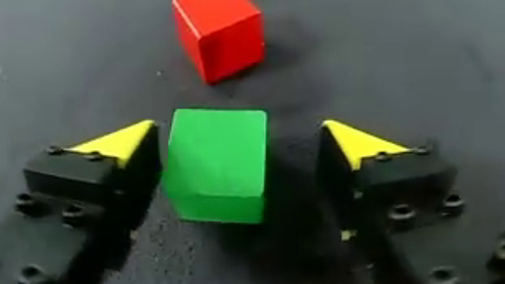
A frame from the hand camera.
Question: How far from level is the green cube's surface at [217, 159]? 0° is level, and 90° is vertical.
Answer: 5 deg

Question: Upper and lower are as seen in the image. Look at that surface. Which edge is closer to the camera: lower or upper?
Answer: the lower edge

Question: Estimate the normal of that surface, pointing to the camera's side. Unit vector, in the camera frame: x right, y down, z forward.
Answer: [0.01, -0.53, -0.85]

